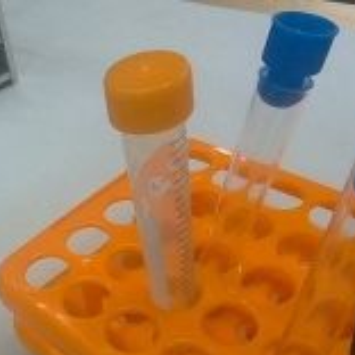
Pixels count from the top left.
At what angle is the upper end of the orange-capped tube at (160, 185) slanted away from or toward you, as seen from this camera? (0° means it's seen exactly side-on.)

44 degrees toward.

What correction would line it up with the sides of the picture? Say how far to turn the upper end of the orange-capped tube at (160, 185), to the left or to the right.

Turn it 7 degrees right.

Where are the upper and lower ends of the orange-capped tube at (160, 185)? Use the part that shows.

(143, 52) and (176, 309)

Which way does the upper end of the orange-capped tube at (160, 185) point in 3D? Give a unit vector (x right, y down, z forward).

x=-0.08, y=-0.76, z=-0.65

